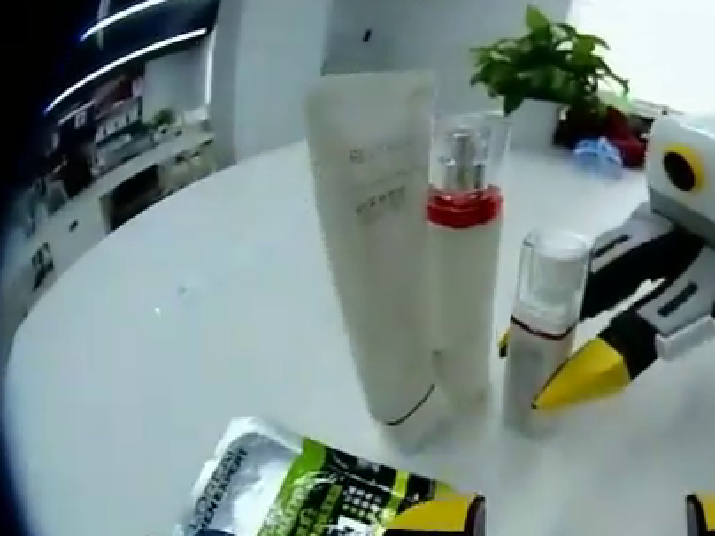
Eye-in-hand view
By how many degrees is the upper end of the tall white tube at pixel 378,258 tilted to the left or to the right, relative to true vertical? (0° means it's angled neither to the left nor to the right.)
left by 2°
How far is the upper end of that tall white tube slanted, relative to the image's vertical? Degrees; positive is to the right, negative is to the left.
-6
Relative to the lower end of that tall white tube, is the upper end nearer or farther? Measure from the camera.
nearer
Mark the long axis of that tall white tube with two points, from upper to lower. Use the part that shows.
373,70 and 415,445
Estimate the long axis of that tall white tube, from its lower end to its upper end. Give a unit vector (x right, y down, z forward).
[-0.16, -0.87, -0.46]
